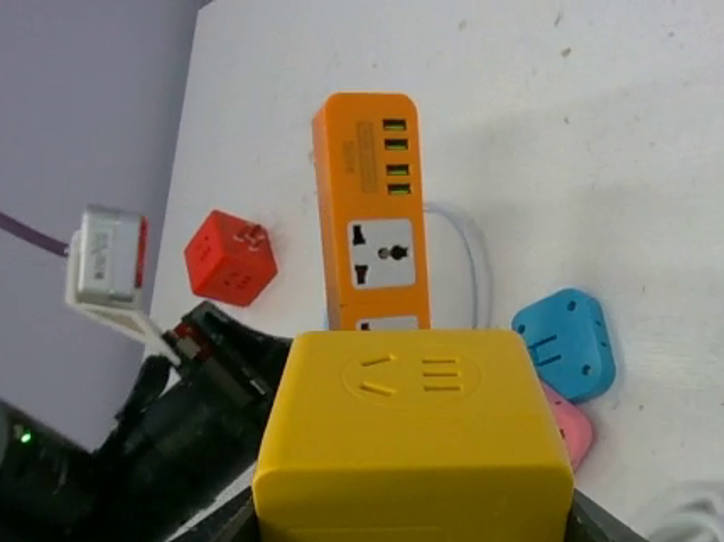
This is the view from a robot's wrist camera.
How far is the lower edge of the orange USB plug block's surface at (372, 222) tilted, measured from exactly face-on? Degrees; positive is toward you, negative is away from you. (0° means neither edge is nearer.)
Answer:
5
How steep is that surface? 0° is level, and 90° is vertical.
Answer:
61°
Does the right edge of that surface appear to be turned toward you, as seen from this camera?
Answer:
nope
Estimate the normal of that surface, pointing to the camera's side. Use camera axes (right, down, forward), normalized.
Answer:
x=0.17, y=-0.02, z=-0.99
